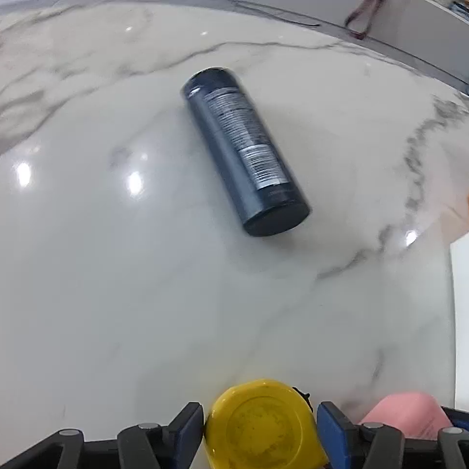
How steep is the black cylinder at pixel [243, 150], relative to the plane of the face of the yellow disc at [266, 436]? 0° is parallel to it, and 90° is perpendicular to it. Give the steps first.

Ends: lower [284, 231]; upper [200, 71]
Axis, upper to lower (right, down, forward): [0.35, 0.82, -0.46]
Other normal: [-0.07, -0.41, -0.91]
Result: 3 degrees.

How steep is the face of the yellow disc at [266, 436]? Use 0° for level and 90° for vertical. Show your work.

Normal (right, down, forward): [-0.07, -0.41, -0.91]
Up: [0.16, -0.52, -0.84]
Result: 15 degrees.

